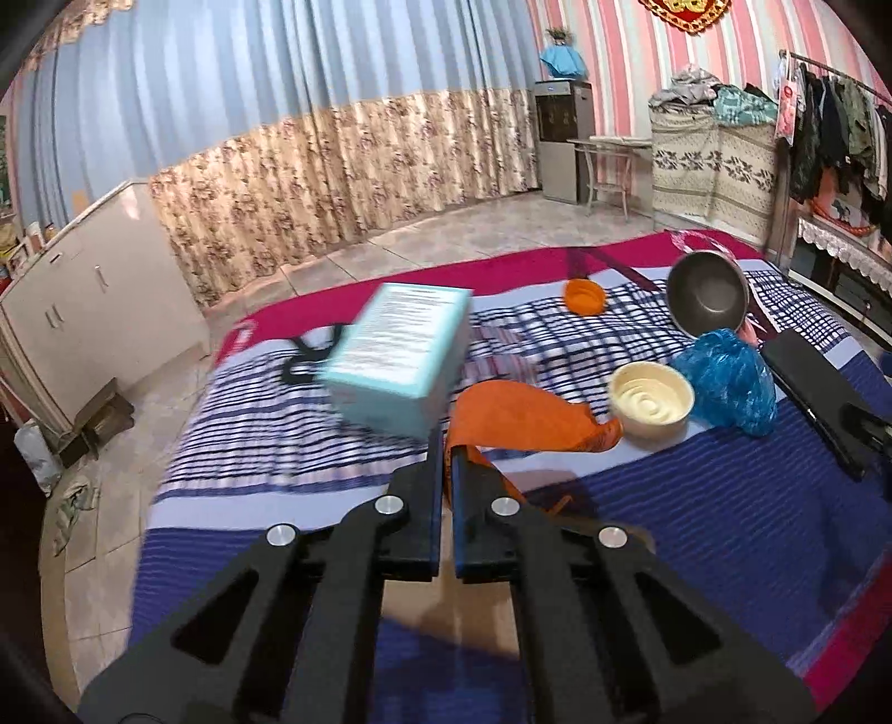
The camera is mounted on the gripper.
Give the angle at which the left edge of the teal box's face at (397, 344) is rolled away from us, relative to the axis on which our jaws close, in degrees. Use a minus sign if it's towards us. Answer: 6
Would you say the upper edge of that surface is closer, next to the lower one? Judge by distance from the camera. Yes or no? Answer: No.
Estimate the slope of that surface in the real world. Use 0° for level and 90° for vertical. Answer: 4°.
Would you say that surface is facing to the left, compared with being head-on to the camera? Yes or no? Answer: Yes.
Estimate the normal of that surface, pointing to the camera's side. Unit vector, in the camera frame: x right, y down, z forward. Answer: (-0.09, -0.69, -0.71)
